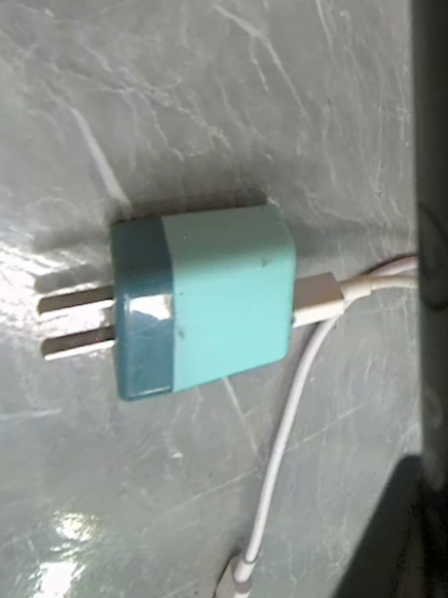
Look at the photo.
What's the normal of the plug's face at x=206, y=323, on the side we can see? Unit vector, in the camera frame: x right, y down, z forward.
(0.29, 0.60, -0.75)

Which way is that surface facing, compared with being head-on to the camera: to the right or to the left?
right

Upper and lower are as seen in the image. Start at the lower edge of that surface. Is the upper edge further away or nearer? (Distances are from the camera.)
nearer

